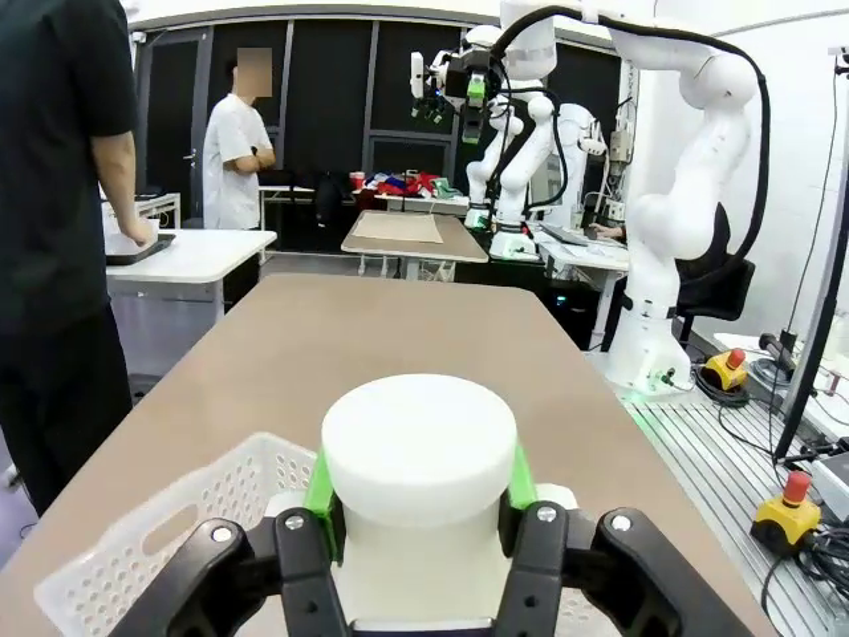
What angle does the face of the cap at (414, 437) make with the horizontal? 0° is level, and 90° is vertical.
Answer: 6°.
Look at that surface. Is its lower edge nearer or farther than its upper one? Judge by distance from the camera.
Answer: Nearer.
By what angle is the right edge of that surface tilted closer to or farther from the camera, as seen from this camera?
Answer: 0°.
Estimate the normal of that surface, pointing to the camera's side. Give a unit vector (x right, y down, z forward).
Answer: (0.01, -0.92, -0.39)
